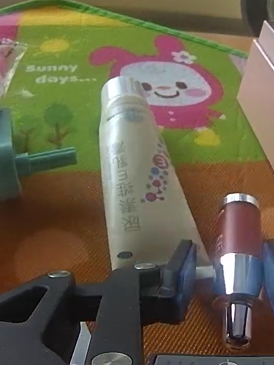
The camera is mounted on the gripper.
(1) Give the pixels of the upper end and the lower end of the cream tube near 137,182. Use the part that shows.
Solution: 120,76 and 159,288
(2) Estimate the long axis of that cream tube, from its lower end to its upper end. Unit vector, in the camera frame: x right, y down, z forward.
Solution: [-0.14, -0.78, 0.61]
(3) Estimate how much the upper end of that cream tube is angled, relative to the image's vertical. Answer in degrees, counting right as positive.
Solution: -10
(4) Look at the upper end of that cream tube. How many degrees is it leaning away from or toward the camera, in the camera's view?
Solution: 41° away
